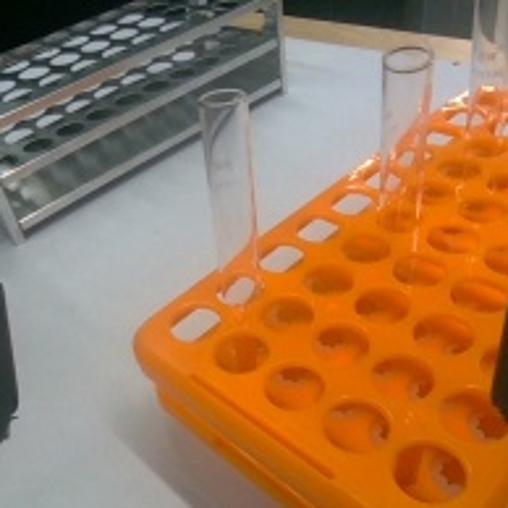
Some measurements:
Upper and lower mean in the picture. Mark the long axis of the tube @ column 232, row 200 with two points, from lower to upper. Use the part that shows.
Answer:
column 243, row 304 and column 221, row 89
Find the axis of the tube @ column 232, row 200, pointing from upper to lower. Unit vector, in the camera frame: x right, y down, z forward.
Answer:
(0.06, 0.79, 0.61)
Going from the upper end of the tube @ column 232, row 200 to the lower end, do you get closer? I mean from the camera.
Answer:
nope
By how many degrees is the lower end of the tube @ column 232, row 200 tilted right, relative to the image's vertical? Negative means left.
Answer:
6
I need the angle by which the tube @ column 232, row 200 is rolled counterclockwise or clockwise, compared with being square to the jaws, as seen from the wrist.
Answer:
counterclockwise by 7 degrees
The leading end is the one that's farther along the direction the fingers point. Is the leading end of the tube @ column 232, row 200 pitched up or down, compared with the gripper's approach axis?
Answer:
down
